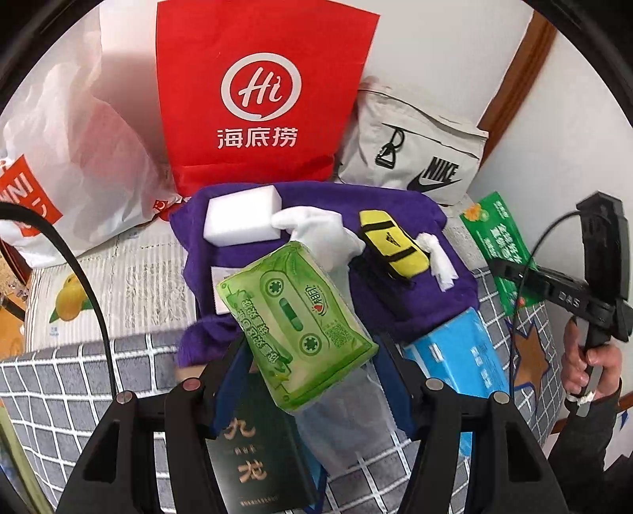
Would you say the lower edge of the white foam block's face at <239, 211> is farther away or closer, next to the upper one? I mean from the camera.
closer
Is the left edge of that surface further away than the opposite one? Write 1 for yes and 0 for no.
1
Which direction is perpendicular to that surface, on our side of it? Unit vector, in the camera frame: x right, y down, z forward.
x=-0.19, y=-0.30, z=-0.94
